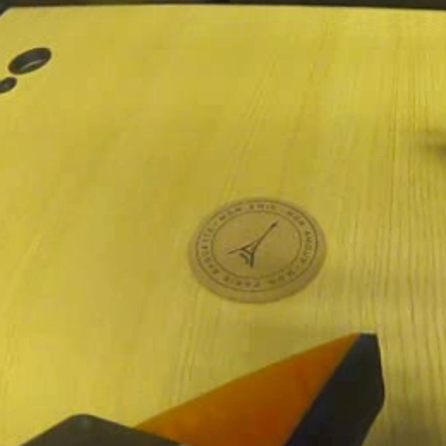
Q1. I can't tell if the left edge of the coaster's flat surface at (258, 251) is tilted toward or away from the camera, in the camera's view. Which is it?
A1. Away from the camera.

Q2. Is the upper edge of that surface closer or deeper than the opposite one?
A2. Deeper.

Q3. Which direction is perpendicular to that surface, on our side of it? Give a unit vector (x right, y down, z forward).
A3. (-0.22, -0.61, -0.76)

